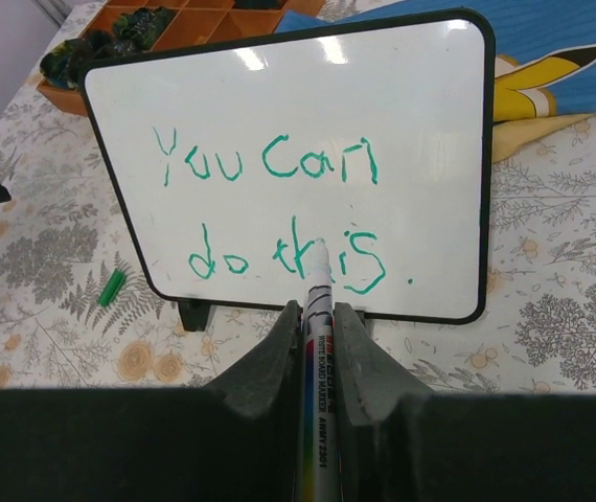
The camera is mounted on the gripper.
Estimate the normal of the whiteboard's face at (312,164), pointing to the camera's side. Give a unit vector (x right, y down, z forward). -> (-0.34, 0.49, -0.80)
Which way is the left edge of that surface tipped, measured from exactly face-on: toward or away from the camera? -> Away.
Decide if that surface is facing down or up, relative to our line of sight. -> Down.
